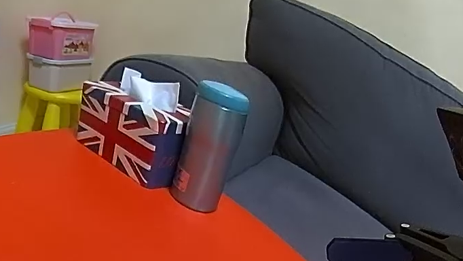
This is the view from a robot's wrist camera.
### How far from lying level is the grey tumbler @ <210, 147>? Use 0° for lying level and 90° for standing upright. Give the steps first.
Ends: upper <225, 84>; lower <191, 209>
Axis, lower to upper (right, down, forward): (0.31, -0.92, -0.23)
Up: (0.33, -0.92, -0.23)
Result: 89 deg

